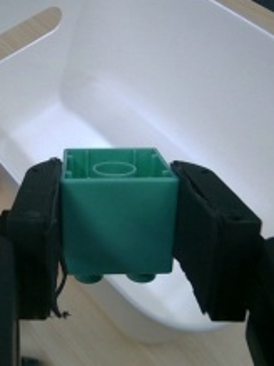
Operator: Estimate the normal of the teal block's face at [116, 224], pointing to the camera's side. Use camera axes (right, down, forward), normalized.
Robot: x=0.14, y=0.30, z=-0.94
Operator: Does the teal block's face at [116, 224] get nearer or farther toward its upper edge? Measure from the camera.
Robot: Nearer
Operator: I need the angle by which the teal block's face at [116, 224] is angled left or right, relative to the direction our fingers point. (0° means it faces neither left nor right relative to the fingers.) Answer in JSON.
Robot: {"direction": "none", "degrees": 0}
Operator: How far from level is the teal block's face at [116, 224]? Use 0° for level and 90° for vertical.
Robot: 46 degrees
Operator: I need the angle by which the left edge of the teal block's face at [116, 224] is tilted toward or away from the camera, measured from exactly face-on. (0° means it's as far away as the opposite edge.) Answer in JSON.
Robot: {"direction": "toward", "degrees": 5}
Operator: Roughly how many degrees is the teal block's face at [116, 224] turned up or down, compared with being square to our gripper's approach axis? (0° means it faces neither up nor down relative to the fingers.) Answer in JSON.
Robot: {"direction": "up", "degrees": 3}
